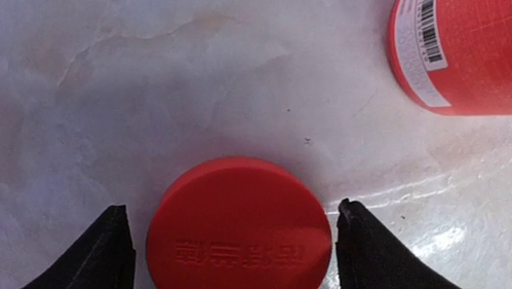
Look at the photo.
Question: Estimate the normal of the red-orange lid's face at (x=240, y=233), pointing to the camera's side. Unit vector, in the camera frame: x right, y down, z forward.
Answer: x=0.14, y=0.11, z=-0.98

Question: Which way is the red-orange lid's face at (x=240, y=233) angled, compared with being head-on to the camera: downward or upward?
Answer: down

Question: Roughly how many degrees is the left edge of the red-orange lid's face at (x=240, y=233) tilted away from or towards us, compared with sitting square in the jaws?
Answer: towards by 5 degrees

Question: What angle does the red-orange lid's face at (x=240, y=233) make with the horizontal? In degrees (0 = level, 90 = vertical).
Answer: 1 degree

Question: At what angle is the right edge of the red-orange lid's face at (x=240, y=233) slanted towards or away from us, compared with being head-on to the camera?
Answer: away by 6 degrees

